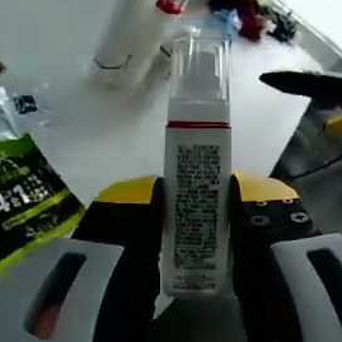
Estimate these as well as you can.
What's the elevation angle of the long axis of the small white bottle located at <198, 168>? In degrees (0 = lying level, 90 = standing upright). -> 39 degrees
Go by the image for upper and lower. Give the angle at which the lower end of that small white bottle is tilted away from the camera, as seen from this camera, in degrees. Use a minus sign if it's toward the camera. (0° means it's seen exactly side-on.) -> 7
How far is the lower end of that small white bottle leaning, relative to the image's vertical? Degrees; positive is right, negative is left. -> -2
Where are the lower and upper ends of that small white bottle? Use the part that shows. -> <193, 296> and <201, 37>
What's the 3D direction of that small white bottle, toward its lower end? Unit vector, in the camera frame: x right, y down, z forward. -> [-0.04, 0.99, 0.10]
